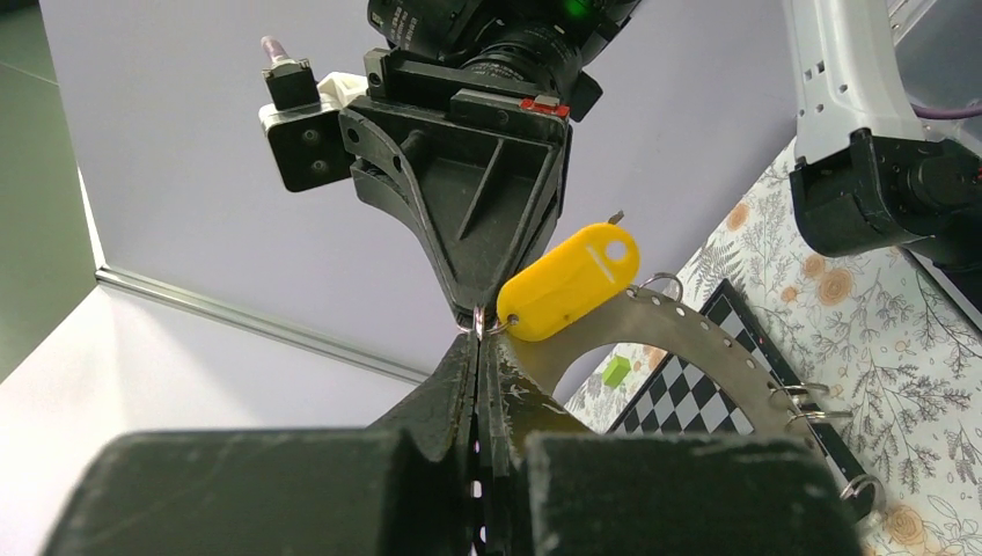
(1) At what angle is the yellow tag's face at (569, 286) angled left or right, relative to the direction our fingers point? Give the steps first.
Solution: Normal (right, down, forward): [-0.15, 0.30, -0.94]
Fingers: [0.00, -0.76, 0.65]
Result: Left by 10°.
